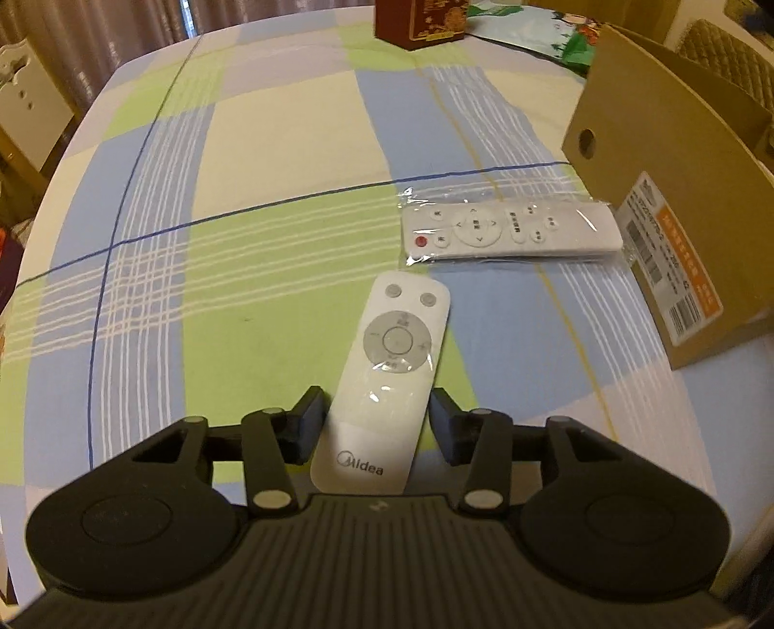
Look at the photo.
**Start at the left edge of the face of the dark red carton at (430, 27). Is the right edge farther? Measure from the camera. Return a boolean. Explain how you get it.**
Normal (right, down, forward): [0.63, 0.70, -0.33]
Result: True

